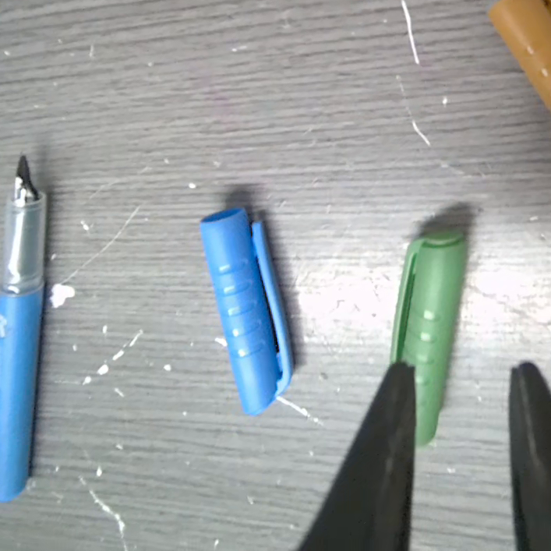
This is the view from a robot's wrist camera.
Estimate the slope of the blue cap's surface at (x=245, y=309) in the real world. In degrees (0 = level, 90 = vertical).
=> 36 degrees
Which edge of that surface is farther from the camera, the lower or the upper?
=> Lower
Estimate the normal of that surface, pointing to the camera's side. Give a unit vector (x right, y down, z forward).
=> x=0.08, y=0.30, z=-0.95
